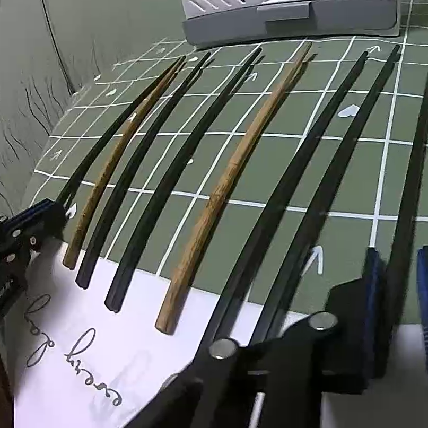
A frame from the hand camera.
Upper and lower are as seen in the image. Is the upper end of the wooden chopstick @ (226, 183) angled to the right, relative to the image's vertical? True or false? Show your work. Ends: upper (313, 44); lower (163, 332)
Result: True
